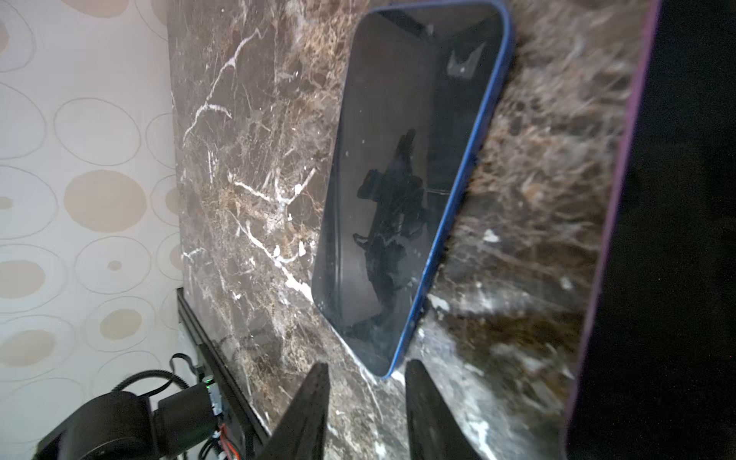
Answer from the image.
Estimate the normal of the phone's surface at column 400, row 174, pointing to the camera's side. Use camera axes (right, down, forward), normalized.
[-0.71, 0.08, -0.69]
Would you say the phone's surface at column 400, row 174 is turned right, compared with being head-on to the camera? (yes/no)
No
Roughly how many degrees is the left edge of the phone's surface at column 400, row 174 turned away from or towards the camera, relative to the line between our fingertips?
46 degrees away
